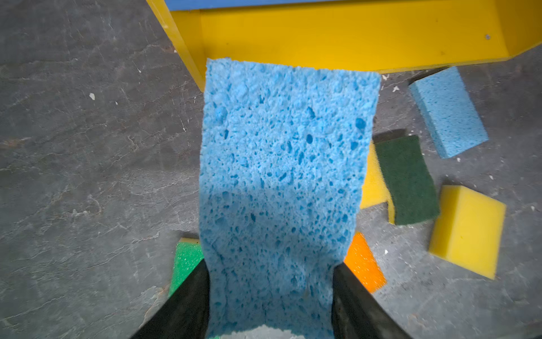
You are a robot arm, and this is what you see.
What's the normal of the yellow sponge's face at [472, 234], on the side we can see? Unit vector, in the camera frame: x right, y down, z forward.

(0.07, -0.08, -0.99)

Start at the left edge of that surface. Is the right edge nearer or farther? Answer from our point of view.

Farther.

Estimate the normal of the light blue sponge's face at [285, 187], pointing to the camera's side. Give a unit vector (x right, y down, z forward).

(0.03, 0.09, -1.00)

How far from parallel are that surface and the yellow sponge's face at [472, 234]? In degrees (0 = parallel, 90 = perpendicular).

10 deg.

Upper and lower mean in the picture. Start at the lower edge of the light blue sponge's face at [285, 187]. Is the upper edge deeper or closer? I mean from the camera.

Closer.

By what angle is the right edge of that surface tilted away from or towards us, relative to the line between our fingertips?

Away by 1 deg.

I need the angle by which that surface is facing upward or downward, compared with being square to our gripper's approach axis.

Up by 24 deg.

